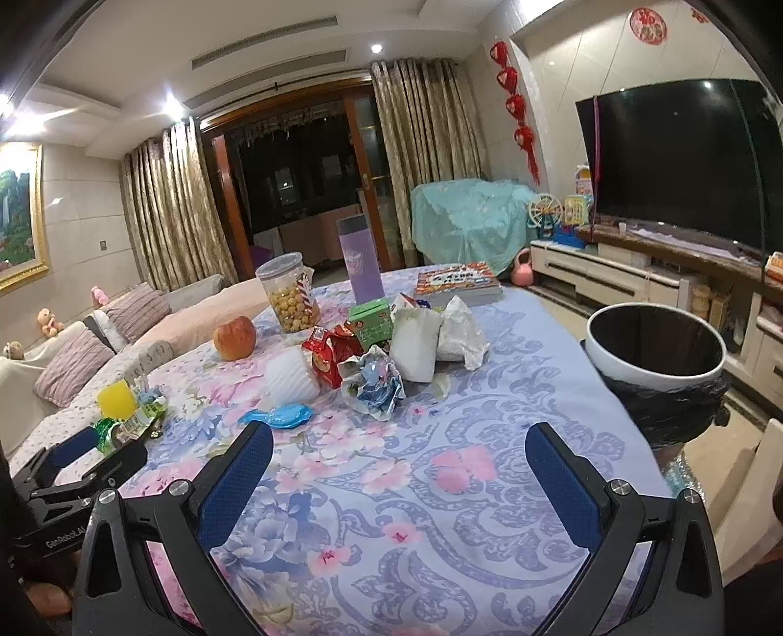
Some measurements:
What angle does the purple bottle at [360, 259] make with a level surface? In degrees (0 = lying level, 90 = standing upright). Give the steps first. Ends: upper [350, 216]; lower [370, 301]
Axis, lower to upper (right, down, forward): [-0.21, -0.92, -0.33]
Up: [-0.21, -0.92, -0.35]
Result: 89°.
